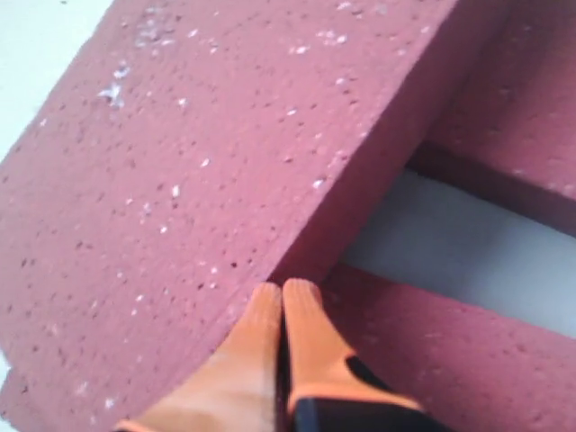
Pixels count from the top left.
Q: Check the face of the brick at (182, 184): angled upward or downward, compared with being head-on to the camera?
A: Up.
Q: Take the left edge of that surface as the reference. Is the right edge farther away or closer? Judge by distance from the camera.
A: Closer.
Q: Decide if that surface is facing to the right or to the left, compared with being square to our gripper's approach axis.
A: Left.
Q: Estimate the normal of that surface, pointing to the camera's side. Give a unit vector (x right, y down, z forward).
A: [-0.38, -0.26, -0.89]
